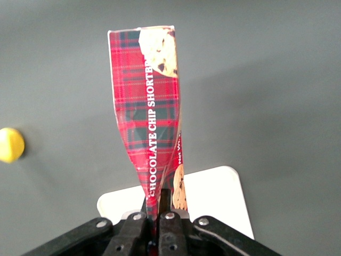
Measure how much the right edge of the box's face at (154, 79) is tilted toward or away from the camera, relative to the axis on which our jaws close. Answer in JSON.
{"direction": "away", "degrees": 5}

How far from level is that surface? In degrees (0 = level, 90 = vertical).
12 degrees

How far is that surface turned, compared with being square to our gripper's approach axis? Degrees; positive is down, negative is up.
0

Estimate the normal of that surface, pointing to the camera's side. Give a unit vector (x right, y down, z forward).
[0.08, 0.15, -0.99]

